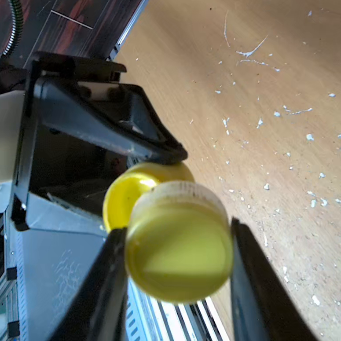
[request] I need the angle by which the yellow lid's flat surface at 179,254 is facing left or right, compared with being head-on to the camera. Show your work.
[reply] Normal (right, down, forward): [-0.06, 0.38, -0.92]
Result: left by 3 degrees
